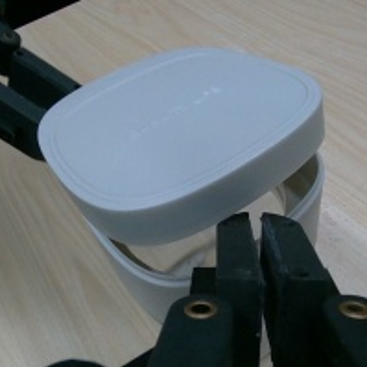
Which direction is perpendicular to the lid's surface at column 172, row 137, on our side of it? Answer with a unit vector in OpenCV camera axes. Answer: x=-0.25, y=-0.70, z=-0.67
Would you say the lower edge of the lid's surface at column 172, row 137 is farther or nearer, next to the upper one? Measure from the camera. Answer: Nearer
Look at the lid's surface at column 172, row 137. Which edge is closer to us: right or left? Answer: The right edge
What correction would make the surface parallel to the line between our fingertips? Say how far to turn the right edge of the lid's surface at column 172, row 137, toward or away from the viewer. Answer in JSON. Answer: {"turn": "away", "degrees": 11}
